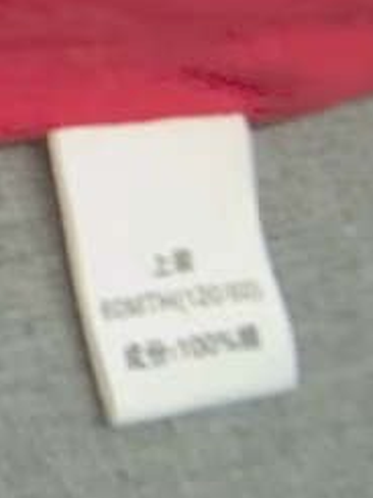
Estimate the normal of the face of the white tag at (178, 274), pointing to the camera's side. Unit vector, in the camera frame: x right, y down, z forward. [0.59, -0.17, -0.79]
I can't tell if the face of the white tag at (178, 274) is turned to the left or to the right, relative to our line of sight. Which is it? right
